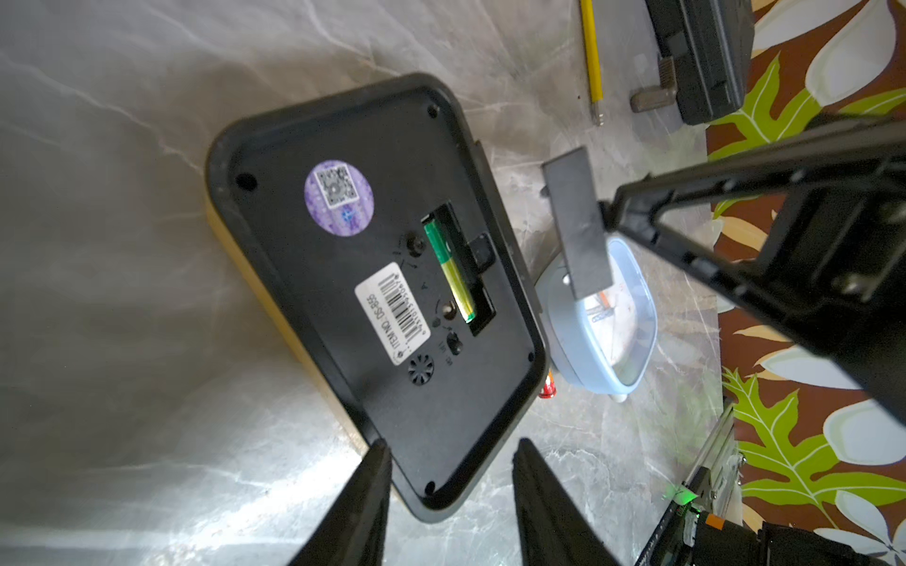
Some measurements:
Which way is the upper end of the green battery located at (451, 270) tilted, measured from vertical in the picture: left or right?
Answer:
Left.
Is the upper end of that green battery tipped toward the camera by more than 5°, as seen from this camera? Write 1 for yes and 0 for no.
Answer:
1
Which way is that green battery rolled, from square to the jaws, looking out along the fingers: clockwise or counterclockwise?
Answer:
Counterclockwise.
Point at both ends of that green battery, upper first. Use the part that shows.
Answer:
(429, 220) and (472, 320)
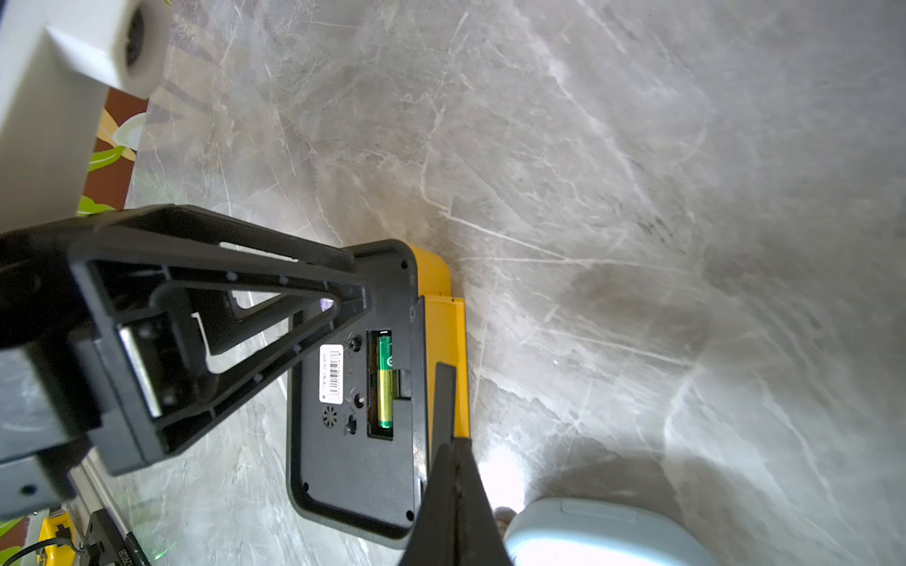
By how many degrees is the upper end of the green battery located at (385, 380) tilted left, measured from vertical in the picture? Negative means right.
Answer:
1
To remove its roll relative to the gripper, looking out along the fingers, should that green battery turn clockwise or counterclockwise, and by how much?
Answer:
Turn it 4° clockwise.
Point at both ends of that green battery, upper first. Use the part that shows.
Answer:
(385, 334) and (386, 429)
